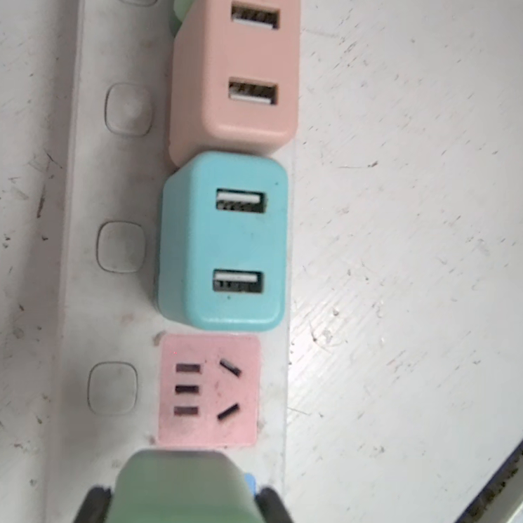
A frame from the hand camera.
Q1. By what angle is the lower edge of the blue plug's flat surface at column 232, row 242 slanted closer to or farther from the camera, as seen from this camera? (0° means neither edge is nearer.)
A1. 5° closer to the camera.

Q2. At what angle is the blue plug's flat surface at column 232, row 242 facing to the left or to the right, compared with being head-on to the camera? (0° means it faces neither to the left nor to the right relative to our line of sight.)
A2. 17° to the right.

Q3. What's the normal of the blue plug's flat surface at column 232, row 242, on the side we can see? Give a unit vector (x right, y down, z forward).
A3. (0.36, -0.04, -0.93)

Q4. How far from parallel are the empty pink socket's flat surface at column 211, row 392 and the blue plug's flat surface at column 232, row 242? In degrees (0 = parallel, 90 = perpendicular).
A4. 2°.

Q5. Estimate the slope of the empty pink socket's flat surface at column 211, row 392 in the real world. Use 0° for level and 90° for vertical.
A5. 3°.

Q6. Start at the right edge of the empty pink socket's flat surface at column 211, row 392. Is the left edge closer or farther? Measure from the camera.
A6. Closer.

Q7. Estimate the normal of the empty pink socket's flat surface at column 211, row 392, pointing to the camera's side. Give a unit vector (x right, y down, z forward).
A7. (0.37, -0.06, -0.92)

